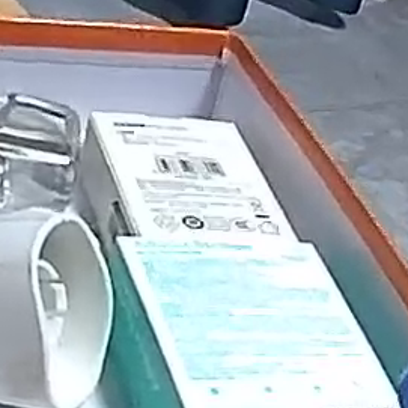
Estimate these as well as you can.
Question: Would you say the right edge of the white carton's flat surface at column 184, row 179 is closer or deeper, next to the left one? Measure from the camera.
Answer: Deeper

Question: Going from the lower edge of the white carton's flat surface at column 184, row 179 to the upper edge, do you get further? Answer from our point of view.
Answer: Yes

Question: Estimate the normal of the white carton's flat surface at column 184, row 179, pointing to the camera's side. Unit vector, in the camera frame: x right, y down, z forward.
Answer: x=0.27, y=-0.80, z=-0.55

